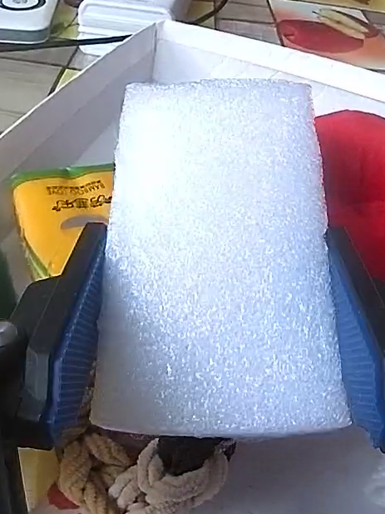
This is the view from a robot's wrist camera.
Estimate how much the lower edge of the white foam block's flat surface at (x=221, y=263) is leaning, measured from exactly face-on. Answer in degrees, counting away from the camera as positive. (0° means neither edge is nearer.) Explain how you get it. Normal (right, down, forward): (-0.01, -0.32, -0.95)
Result: -18
